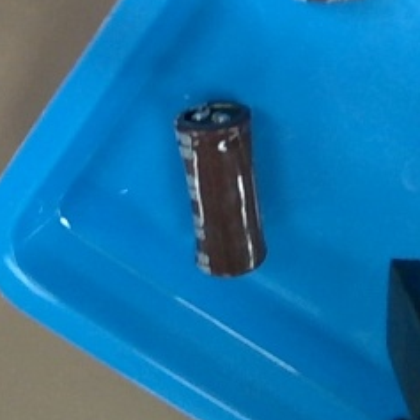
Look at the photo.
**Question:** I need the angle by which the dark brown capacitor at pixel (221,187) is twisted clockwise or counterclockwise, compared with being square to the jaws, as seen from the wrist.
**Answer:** CCW by 7°.

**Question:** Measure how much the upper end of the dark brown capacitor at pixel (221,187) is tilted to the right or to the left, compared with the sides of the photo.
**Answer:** Left by 9°.

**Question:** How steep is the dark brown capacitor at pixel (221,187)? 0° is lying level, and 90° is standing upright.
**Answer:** 2°.

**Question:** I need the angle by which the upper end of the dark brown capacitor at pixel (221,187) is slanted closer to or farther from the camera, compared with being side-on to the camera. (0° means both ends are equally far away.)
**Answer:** Closer by 23°.

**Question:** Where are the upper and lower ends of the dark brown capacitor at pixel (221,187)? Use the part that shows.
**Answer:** (209,102) and (235,275)

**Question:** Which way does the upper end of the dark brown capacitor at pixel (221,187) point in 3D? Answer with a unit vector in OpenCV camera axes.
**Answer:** x=-0.15, y=-0.90, z=-0.42

